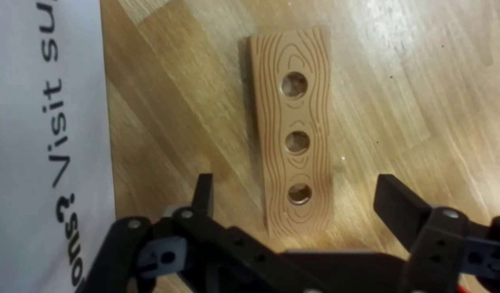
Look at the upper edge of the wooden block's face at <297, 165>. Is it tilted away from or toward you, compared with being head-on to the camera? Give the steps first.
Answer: Normal (right, down, forward): (0.11, 0.30, -0.95)
Result: Toward
